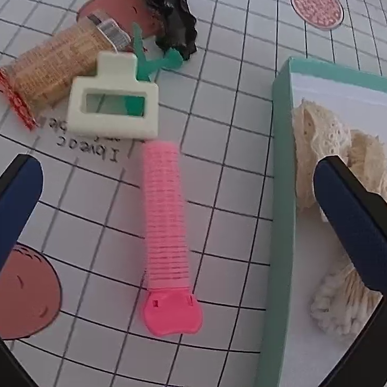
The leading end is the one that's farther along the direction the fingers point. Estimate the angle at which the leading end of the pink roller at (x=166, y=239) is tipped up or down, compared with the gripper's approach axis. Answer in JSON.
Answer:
{"direction": "up", "degrees": 38}
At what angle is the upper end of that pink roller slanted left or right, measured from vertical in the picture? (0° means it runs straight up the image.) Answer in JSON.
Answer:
{"direction": "left", "degrees": 4}
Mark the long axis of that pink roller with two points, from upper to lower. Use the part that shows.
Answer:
(x=160, y=141) and (x=173, y=335)
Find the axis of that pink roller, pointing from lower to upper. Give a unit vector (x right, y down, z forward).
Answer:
x=-0.09, y=-0.97, z=0.23
